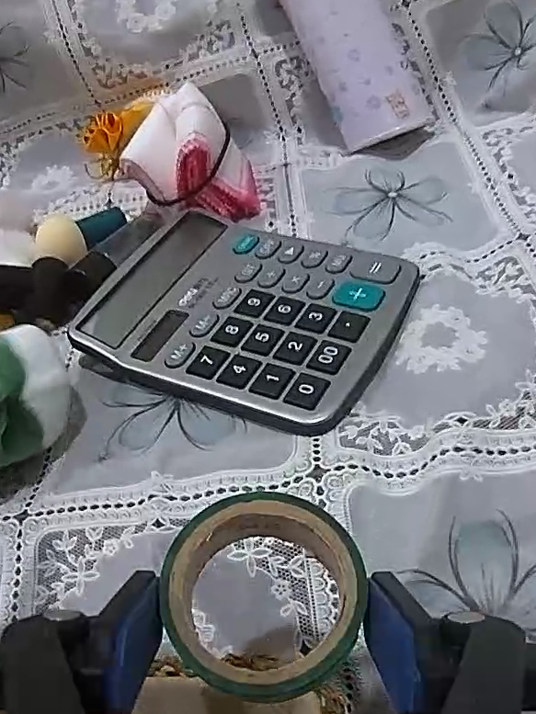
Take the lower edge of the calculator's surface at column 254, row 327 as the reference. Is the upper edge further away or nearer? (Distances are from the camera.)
Further away
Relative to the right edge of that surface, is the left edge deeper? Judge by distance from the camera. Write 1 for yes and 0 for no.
1
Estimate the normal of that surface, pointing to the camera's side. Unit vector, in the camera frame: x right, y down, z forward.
x=-0.15, y=-0.70, z=-0.70
